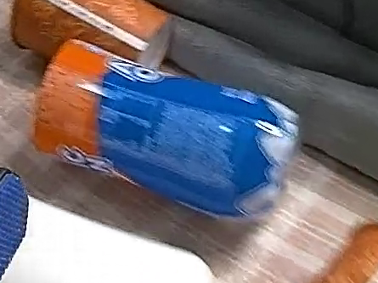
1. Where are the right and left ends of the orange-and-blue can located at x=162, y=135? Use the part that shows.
x=287, y=178 and x=39, y=86
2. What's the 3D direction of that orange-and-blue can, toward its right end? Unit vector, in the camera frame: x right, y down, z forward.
x=0.93, y=0.34, z=-0.13
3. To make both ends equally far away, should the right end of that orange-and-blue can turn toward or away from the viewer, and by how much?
Turn it away from the viewer by 11°.
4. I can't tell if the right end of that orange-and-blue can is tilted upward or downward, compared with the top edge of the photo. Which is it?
Down.
